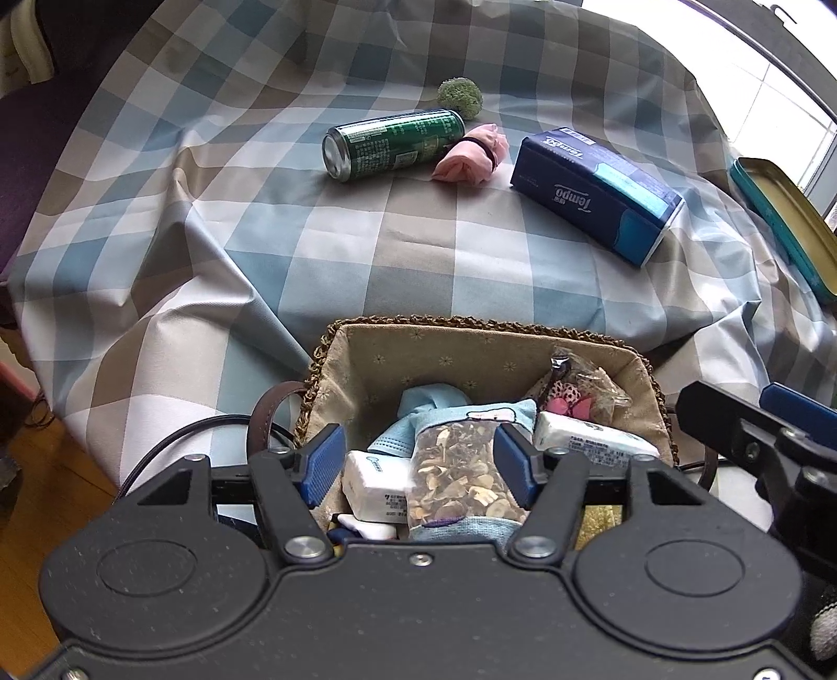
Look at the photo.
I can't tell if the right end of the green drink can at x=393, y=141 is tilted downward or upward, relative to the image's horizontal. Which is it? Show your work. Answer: Ends: right x=464, y=125; left x=324, y=162
Result: up
